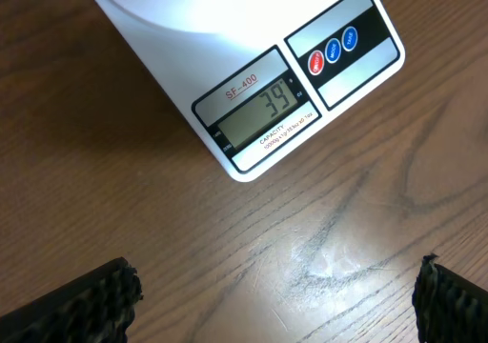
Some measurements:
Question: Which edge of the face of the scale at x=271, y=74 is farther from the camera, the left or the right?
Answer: right

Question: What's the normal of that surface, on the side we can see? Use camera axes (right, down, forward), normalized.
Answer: (0.12, 0.14, -0.98)

